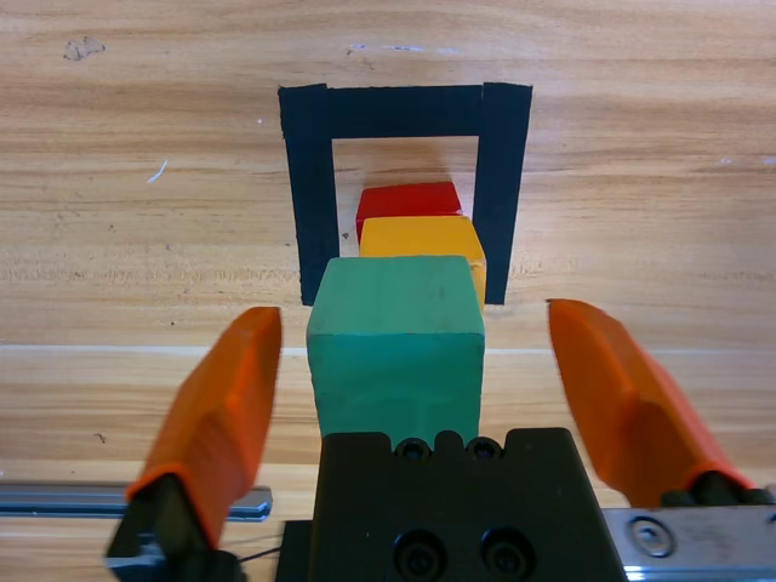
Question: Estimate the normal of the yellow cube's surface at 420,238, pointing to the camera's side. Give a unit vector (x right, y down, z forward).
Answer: (-0.07, -0.84, -0.53)

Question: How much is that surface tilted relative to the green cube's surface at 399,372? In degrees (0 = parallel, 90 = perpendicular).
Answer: 85°

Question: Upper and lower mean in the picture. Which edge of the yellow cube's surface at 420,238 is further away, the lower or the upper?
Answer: Upper

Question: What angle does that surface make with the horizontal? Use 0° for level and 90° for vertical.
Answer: 87°

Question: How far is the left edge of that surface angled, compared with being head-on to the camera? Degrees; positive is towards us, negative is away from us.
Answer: -4

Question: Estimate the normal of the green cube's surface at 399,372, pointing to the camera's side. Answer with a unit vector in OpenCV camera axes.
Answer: (0.00, 0.47, -0.89)

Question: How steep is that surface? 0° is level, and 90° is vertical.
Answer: 2°

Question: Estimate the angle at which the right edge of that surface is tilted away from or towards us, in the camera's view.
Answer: 2° away

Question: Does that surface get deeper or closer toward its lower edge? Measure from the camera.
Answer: Deeper

